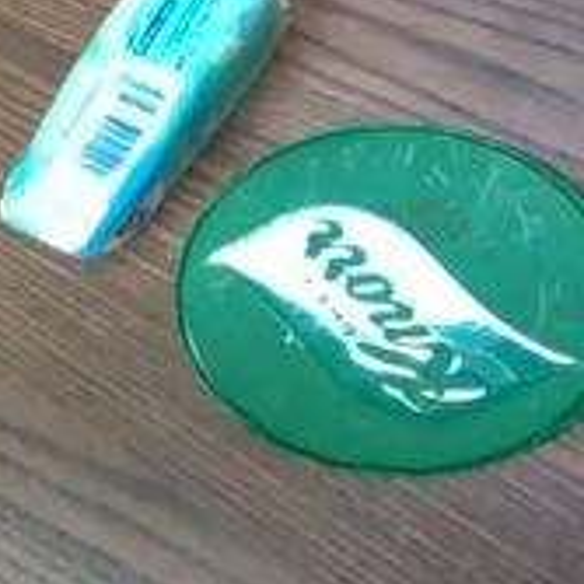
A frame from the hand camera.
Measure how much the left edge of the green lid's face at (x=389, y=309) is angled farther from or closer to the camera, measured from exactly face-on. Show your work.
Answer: Normal (right, down, forward): x=-0.17, y=-0.01, z=-0.99
Result: Farther by 6 deg.
